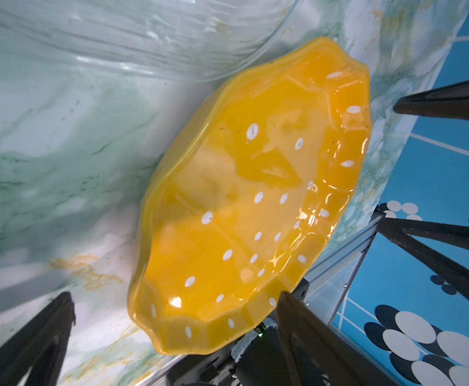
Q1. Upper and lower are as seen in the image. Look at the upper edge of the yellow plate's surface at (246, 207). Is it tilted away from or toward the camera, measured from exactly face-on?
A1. toward the camera

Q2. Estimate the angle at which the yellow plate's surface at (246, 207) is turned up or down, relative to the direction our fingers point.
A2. down by 1°

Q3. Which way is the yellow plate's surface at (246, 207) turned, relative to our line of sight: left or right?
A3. right

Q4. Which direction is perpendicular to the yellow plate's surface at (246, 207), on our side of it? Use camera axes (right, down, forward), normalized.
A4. x=0.67, y=0.44, z=-0.59

